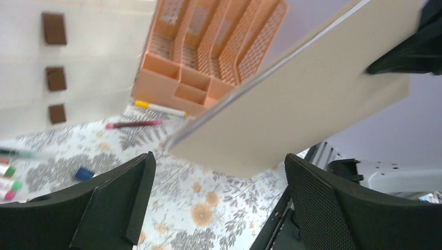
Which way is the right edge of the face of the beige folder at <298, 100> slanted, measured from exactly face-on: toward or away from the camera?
away from the camera
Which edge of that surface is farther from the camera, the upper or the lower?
the lower edge
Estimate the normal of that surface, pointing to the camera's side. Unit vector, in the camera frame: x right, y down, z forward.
x=0.29, y=0.76, z=-0.58
